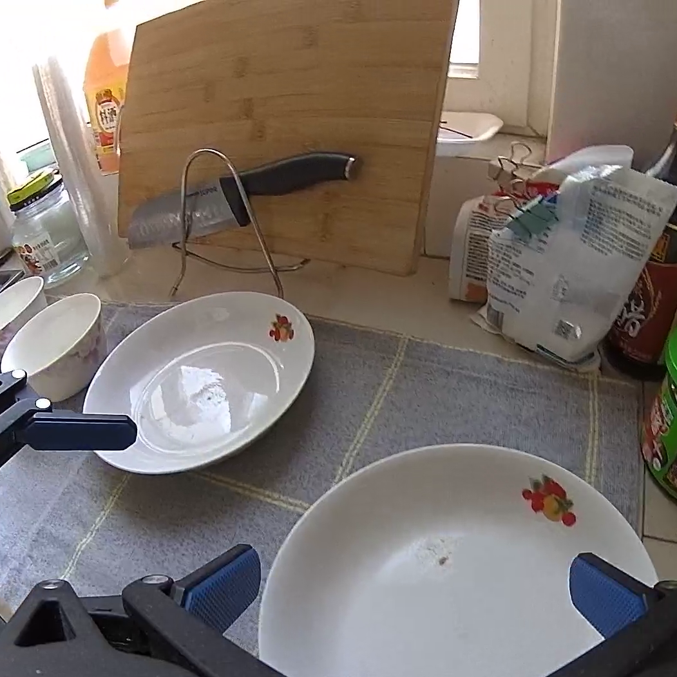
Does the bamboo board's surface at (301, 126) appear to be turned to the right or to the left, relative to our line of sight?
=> to the left
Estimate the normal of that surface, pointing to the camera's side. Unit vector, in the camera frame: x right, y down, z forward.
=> (-0.51, 0.27, -0.82)
